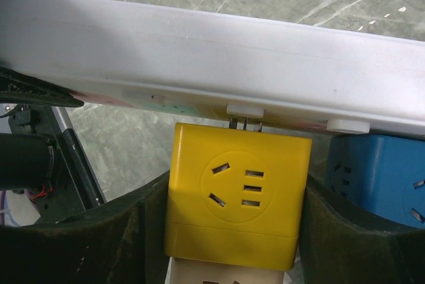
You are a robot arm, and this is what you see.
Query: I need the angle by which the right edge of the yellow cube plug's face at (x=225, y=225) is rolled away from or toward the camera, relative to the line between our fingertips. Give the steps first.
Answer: Normal (right, down, forward): (-0.15, 0.03, -0.99)
Line between the fingertips: (0.99, 0.00, -0.14)
Result: 1 degree toward.
